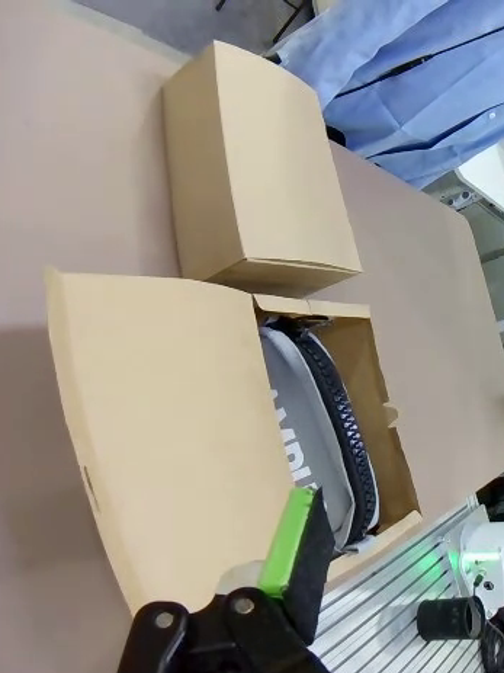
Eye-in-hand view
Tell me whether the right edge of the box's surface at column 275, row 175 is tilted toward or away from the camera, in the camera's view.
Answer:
Away from the camera.
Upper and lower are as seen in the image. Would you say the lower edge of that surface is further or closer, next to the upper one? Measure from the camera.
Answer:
Closer.
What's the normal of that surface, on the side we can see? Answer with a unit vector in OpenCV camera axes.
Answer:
[0.67, -0.26, -0.69]
